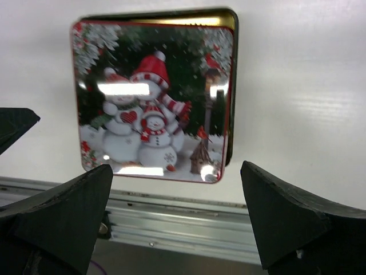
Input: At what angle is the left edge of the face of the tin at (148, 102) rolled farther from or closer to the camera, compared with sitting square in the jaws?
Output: Farther by 6 degrees.
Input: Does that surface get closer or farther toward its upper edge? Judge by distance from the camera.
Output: Closer.
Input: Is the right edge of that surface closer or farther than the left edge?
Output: Closer.
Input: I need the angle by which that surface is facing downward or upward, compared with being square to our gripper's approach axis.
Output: Up by 32 degrees.
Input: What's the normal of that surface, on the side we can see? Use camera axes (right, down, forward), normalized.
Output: (-0.11, 0.30, -0.95)
